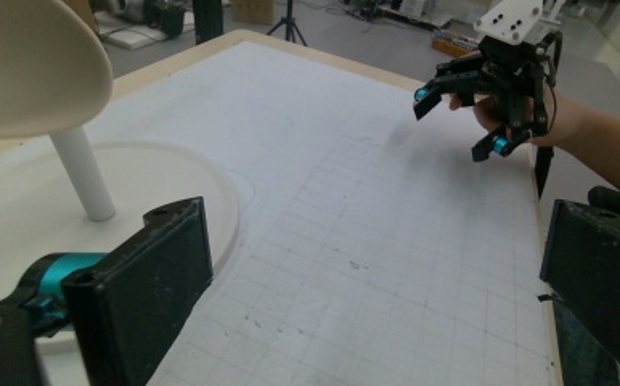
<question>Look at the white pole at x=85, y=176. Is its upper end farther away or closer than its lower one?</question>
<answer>Closer</answer>
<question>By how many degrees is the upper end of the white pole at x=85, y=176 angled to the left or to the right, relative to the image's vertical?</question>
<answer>Left by 24 deg</answer>
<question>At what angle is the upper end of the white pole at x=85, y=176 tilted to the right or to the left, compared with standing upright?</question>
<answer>Left by 2 deg</answer>
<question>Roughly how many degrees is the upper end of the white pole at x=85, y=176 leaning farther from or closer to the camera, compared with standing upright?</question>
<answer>Farther by 3 deg</answer>
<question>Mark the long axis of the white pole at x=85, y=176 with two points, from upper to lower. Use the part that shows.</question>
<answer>x=64, y=130 and x=105, y=220</answer>
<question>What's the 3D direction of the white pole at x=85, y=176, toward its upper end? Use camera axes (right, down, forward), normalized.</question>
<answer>(0.05, -0.76, -0.64)</answer>
